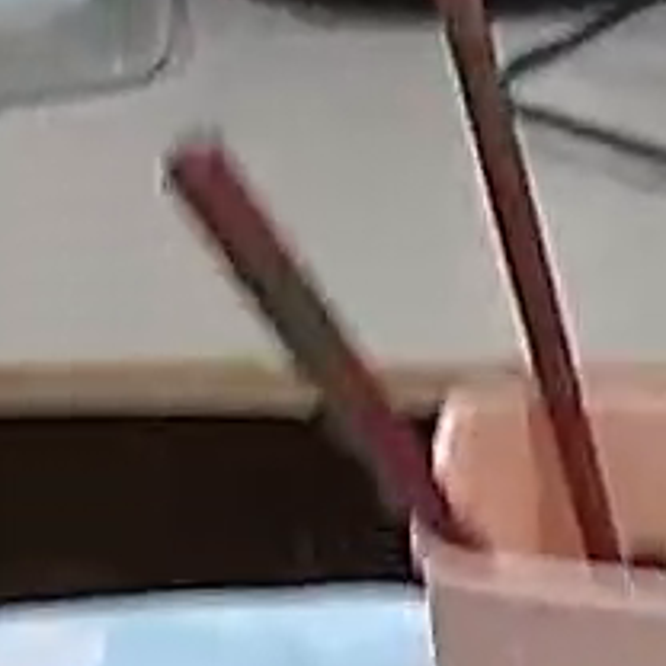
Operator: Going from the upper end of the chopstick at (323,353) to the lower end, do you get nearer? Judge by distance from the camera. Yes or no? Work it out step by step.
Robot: Ends: lower (464,566); upper (182,141)
Axis, upper to lower (right, down, forward): (0.46, 0.71, 0.53)
Result: no
